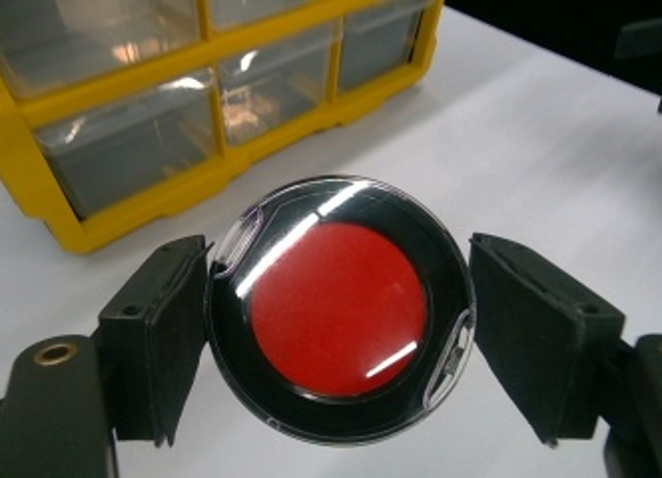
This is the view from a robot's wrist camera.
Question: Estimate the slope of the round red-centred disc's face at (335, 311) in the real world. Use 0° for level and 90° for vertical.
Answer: 21 degrees

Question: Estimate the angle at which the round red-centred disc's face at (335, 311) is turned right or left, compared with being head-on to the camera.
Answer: 6 degrees right

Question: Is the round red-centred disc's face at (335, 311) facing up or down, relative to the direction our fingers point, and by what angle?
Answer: 36 degrees up

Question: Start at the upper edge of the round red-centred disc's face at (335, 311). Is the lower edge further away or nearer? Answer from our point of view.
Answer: nearer

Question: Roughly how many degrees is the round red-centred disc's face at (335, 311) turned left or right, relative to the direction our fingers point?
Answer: 1 degree right

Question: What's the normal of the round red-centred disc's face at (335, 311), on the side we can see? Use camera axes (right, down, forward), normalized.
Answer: [0.09, -0.32, -0.94]

